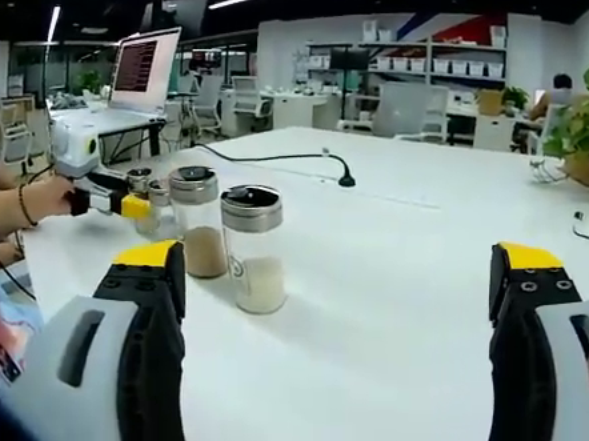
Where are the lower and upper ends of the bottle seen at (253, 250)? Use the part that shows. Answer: (263, 314) and (246, 185)
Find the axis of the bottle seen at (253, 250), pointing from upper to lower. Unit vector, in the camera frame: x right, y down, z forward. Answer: x=0.02, y=0.89, z=0.45
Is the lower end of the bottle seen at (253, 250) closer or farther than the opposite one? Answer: farther
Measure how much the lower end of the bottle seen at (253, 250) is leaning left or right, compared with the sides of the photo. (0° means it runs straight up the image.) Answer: 7 degrees right
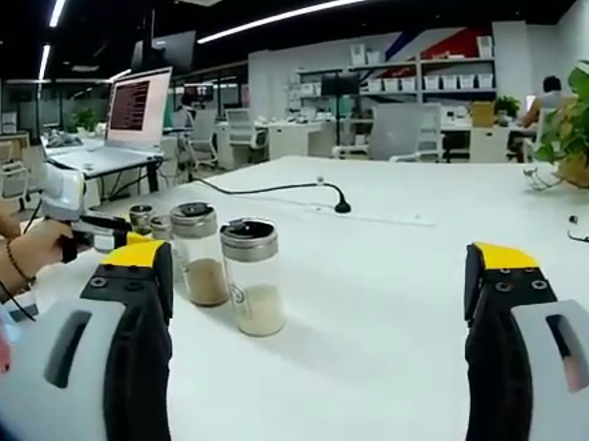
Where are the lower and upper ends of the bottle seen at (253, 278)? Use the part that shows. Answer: (263, 335) and (245, 219)
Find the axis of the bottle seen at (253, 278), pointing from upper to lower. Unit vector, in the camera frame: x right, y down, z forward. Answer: x=0.05, y=0.93, z=0.36
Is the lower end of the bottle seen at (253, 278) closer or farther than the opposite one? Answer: farther
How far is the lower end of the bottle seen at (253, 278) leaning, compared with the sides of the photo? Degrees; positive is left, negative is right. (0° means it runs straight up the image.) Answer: -9
